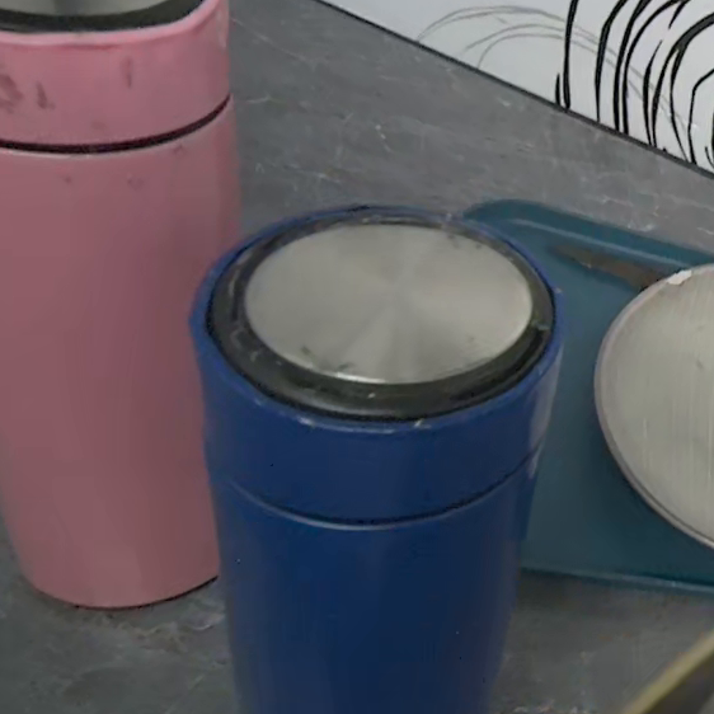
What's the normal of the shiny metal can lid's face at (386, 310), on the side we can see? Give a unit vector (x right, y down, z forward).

x=-0.01, y=-0.68, z=-0.73

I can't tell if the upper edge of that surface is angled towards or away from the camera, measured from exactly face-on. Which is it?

Away.

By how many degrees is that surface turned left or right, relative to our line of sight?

Right by 1 degree.

